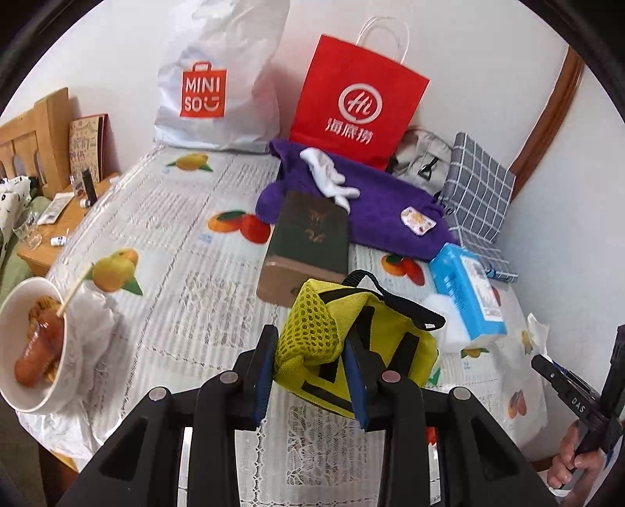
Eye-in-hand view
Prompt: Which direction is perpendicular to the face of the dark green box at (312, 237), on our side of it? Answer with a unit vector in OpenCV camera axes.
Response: (0.28, -0.64, -0.71)

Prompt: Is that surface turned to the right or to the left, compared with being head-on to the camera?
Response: To the right

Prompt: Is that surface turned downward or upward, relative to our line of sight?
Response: Upward

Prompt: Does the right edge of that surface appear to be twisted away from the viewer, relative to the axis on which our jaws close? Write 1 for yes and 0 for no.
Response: 1

